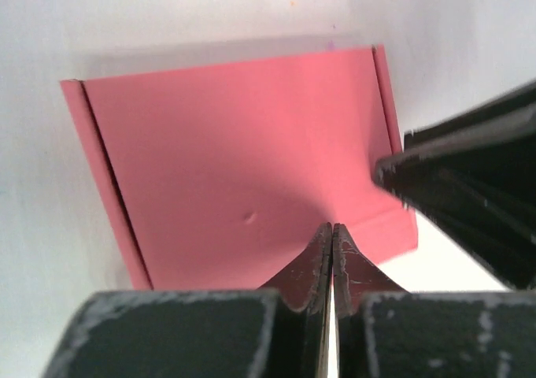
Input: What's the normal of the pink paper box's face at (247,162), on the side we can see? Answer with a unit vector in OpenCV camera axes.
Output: [0.25, 0.01, -0.97]
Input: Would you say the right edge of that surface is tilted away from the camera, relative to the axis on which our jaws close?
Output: yes
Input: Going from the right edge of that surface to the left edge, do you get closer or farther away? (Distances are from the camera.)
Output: closer
